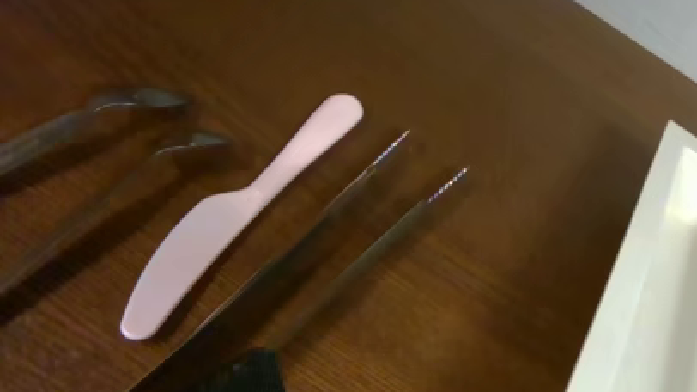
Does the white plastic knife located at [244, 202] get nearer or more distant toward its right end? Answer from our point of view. more distant
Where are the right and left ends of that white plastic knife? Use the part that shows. [355, 99] and [109, 326]
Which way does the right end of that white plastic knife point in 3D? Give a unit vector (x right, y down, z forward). [0.48, -0.59, 0.65]
